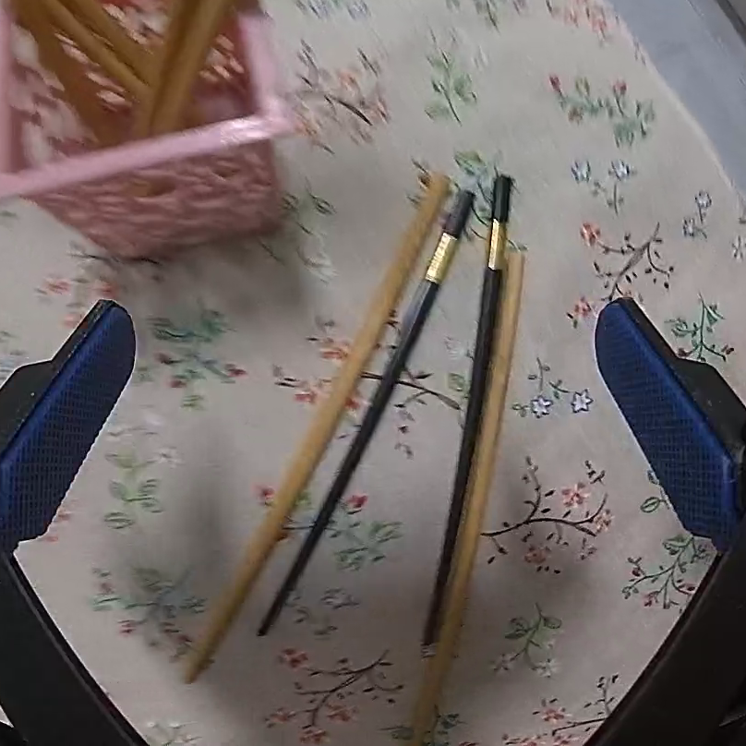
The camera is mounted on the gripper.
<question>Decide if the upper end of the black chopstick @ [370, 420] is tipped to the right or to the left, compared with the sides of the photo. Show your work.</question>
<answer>Ends: upper [468, 192]; lower [260, 635]
Result: Right.</answer>
